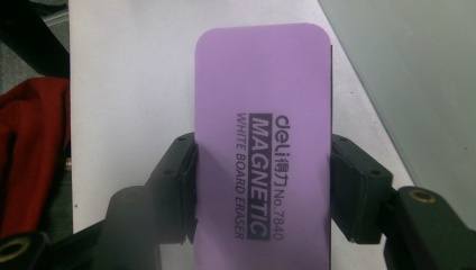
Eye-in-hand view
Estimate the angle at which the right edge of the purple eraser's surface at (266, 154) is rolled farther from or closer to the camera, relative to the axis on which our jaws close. closer by 10 deg
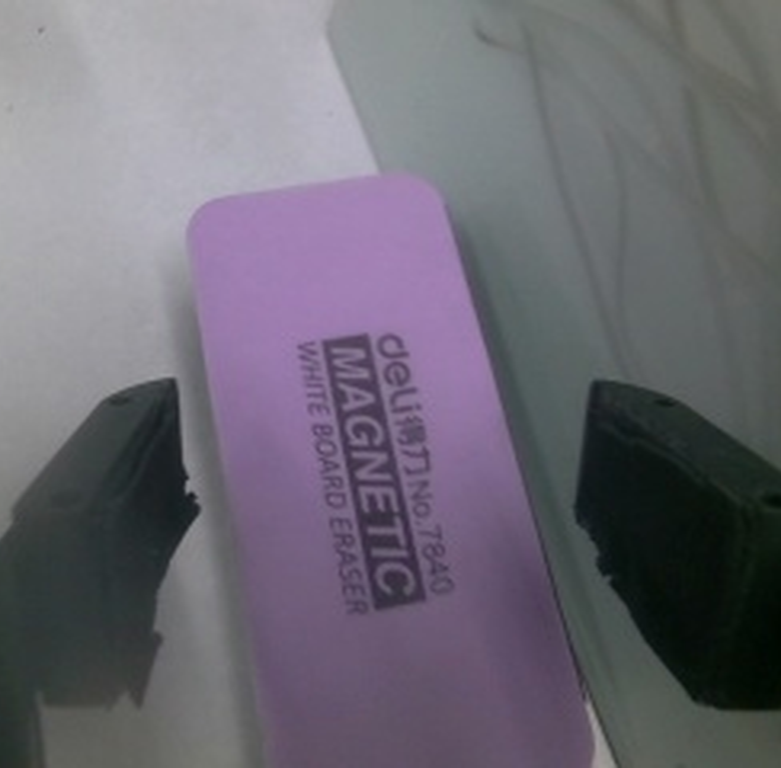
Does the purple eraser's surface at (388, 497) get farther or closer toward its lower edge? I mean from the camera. closer
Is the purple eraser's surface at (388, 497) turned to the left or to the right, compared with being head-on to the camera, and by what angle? right by 8 deg
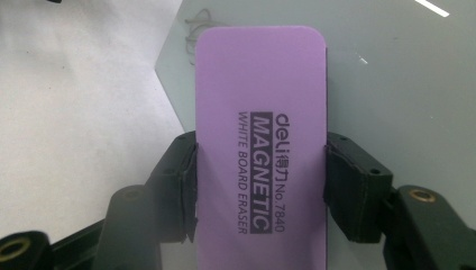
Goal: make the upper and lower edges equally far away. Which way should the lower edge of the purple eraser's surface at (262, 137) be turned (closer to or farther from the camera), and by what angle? turn it closer to the camera by 2 deg
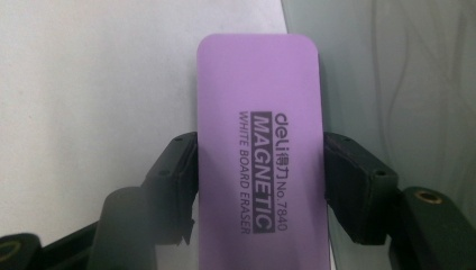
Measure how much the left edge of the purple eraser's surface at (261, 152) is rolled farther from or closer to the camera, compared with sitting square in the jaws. closer by 1 deg
